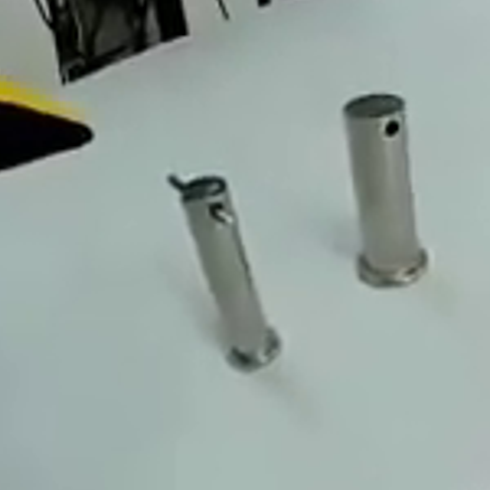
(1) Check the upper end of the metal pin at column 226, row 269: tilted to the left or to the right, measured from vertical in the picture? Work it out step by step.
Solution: Ends: upper column 198, row 169; lower column 258, row 367
Result: Left.
